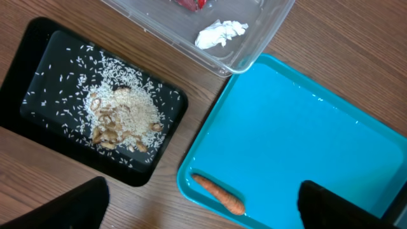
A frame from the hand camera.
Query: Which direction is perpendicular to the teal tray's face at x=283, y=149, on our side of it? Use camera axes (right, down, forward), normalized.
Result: [0.06, 0.14, -0.99]
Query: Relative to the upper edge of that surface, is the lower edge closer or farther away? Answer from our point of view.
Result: farther away
